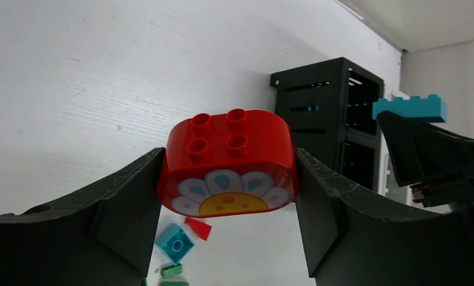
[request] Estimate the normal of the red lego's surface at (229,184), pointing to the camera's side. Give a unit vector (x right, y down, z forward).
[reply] (0.02, 0.75, -0.66)
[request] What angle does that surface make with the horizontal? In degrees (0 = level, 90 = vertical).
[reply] 56 degrees
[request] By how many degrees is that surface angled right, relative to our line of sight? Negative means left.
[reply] 0
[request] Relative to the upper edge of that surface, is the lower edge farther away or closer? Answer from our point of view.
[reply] Farther away
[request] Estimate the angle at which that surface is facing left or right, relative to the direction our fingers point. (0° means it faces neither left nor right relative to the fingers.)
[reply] 1 degree right
